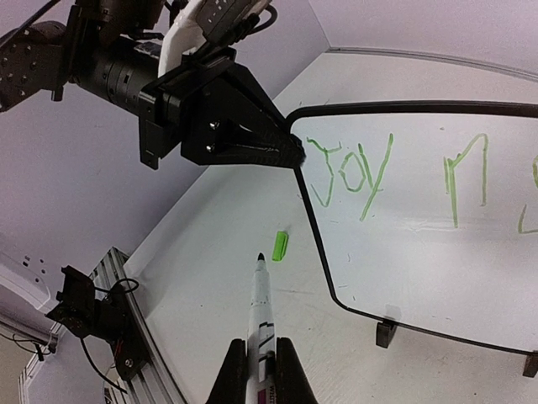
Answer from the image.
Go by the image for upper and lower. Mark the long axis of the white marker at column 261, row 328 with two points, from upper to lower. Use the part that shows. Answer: column 262, row 253 and column 261, row 403
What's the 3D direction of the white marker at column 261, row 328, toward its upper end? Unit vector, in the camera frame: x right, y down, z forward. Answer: [-0.02, -0.41, 0.91]
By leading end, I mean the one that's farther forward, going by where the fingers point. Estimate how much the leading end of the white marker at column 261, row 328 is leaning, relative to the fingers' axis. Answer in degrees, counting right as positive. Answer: 0
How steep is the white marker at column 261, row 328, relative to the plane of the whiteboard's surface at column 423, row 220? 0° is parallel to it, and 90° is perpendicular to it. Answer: 50 degrees
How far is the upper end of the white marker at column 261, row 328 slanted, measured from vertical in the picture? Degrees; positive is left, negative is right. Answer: 0
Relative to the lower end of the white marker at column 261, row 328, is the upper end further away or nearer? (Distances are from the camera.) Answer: further away
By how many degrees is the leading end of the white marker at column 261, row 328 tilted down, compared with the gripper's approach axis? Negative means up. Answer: 2
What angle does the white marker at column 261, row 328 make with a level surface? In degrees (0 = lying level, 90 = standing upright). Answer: 22 degrees
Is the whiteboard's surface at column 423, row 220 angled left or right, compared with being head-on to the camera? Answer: left
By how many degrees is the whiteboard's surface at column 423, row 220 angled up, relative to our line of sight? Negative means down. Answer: -40
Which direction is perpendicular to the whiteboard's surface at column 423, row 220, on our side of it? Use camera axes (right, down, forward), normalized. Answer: [-0.55, 0.59, -0.59]
